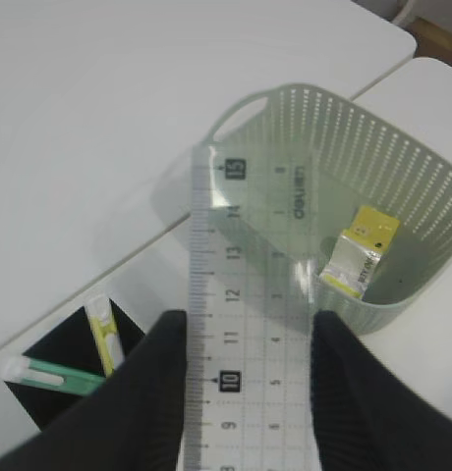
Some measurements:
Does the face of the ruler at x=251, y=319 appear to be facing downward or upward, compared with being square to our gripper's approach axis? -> upward
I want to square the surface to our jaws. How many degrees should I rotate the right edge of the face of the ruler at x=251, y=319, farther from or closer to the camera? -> turn it 1 degree closer to the camera
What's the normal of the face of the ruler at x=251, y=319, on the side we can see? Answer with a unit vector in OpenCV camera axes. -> [-0.02, -0.04, -1.00]
